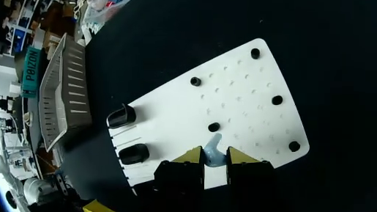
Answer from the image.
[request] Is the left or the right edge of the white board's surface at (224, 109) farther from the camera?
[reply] left
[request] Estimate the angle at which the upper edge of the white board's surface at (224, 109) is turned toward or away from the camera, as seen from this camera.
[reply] 3 degrees toward
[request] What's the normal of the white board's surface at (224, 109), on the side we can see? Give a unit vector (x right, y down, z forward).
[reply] [-0.41, 0.02, -0.91]
